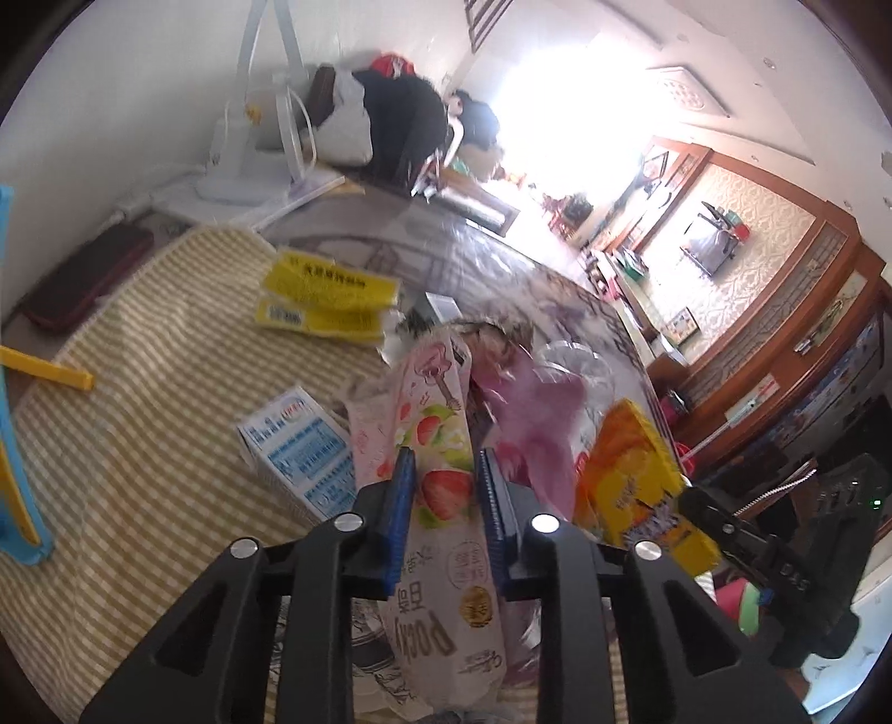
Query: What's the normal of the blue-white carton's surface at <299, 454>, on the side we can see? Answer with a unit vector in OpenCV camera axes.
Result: x=0.44, y=-0.64, z=-0.63
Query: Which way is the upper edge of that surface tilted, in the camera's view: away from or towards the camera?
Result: Away from the camera
